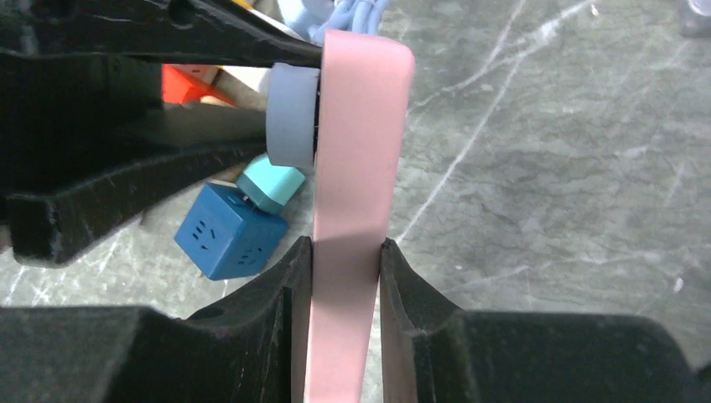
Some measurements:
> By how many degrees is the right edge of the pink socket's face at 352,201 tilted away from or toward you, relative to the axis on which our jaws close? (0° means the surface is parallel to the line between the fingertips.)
away by 6 degrees
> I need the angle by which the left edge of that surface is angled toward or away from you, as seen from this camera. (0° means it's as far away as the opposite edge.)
toward by 4 degrees
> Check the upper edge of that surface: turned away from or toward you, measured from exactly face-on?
toward
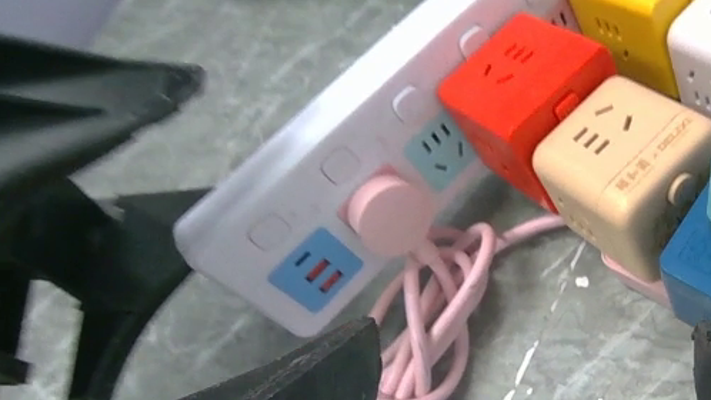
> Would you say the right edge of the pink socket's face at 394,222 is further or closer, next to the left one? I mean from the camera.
further
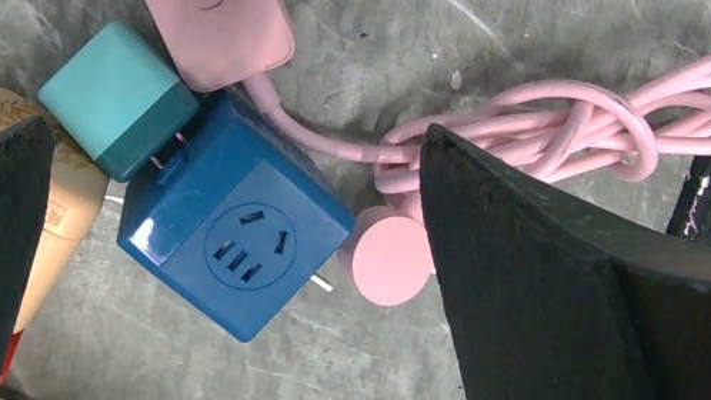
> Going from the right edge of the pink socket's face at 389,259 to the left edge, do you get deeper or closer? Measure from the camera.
closer
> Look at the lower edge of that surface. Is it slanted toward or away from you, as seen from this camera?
away
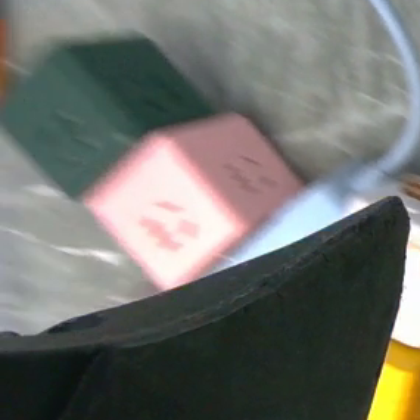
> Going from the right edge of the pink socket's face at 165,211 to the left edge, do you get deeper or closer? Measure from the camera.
deeper
